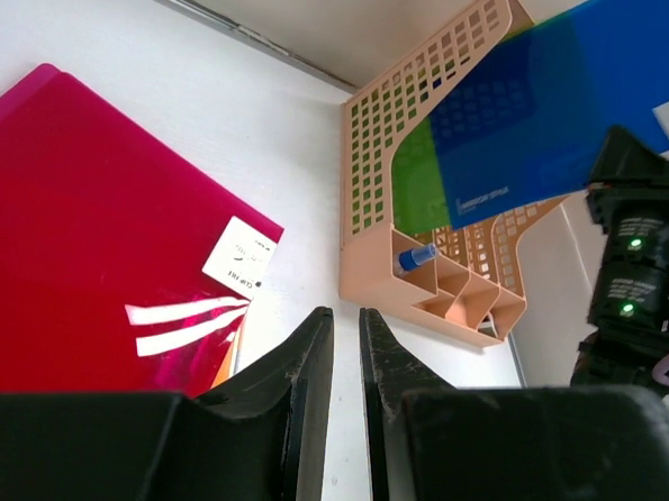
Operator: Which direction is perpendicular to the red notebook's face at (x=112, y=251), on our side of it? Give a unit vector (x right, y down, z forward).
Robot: x=0.61, y=-0.35, z=-0.71
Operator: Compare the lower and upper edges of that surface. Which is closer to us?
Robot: Lower
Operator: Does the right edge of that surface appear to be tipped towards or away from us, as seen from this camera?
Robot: Away
